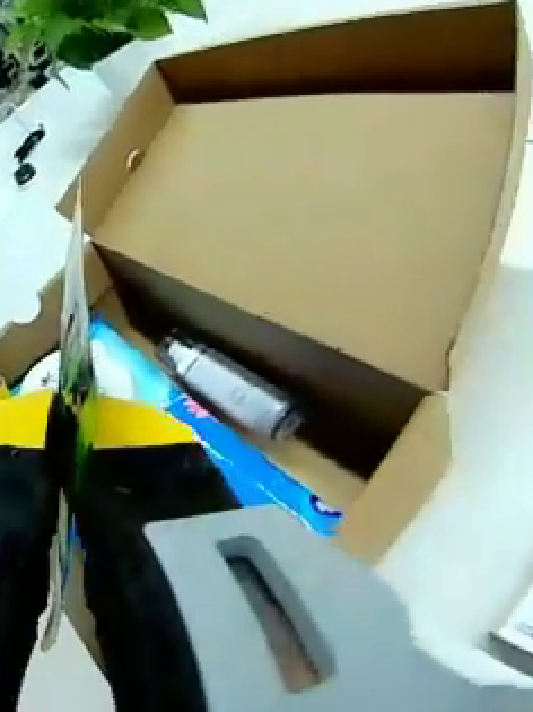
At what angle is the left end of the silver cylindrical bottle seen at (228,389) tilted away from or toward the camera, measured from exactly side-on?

39° away from the camera

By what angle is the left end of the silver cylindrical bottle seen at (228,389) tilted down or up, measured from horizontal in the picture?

35° up

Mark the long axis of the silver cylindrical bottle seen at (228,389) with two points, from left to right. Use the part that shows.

(165,344) and (292,433)

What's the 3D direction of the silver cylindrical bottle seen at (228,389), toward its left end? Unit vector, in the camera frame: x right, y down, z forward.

(-0.69, -0.40, 0.60)

